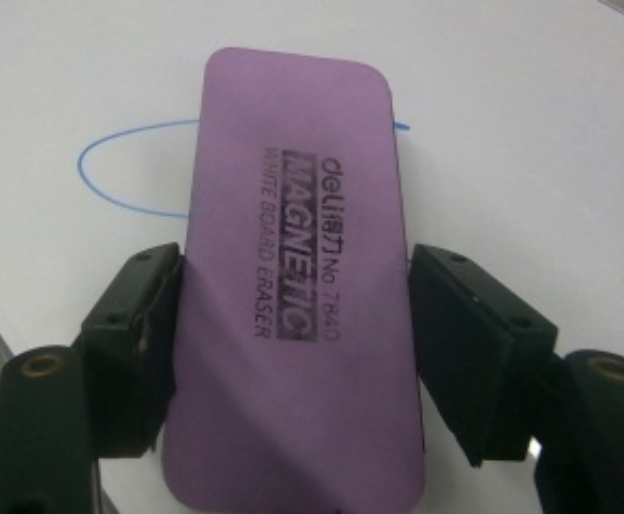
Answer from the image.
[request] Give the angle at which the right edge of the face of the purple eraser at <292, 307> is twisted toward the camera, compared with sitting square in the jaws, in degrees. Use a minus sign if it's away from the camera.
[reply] -2
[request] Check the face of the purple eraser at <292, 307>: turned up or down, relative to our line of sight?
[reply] Up
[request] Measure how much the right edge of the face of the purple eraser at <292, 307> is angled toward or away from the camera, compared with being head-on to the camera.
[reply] 8 degrees away
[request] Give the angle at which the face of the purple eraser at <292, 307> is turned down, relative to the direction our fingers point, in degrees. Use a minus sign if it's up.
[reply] -38
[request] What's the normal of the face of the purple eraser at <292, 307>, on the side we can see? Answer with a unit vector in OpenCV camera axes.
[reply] [0.18, -0.34, -0.92]
